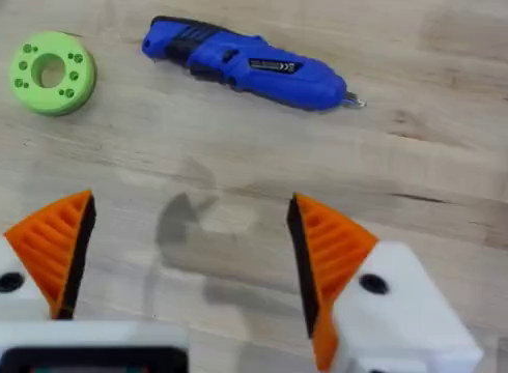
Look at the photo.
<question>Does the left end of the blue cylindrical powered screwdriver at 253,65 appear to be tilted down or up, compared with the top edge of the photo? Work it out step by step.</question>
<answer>Ends: left 146,28; right 364,104
Result: Up.</answer>
